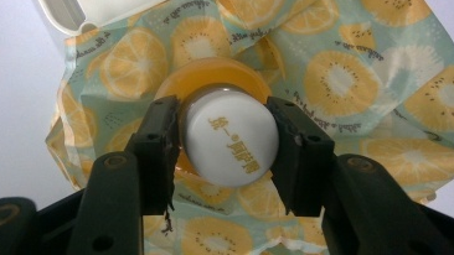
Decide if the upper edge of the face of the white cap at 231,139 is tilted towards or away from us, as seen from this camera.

towards

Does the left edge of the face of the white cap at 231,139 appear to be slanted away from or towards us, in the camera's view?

towards

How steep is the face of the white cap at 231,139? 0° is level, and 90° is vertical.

4 degrees

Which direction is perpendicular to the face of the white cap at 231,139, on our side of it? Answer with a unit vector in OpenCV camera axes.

x=0.14, y=0.10, z=-0.98

